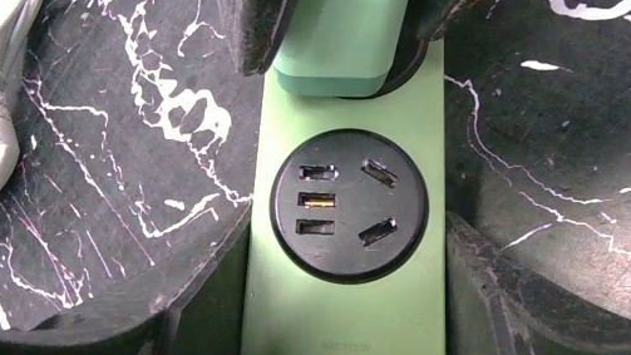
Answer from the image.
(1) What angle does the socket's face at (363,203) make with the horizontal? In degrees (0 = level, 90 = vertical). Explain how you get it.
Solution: Normal (right, down, forward): x=-0.08, y=-0.21, z=-0.97
Up: x=-0.54, y=-0.25, z=-0.80
Result: 28 degrees
